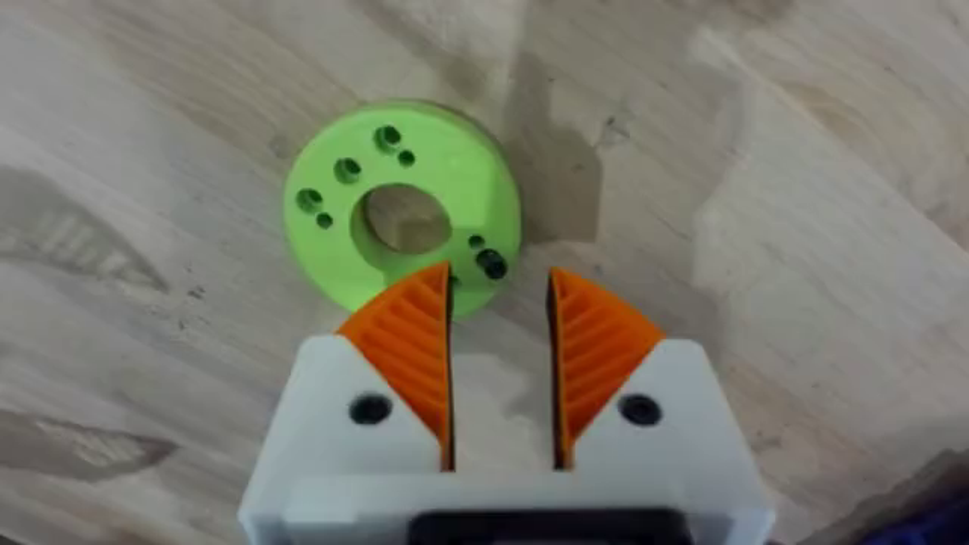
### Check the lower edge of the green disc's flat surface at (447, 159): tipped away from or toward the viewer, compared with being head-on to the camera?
away from the viewer

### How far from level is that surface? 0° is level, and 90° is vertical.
1°

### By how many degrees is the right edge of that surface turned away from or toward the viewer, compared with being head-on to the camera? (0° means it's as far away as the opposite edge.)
5° toward the viewer

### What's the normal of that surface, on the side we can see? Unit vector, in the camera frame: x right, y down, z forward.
(-0.03, 0.47, -0.88)

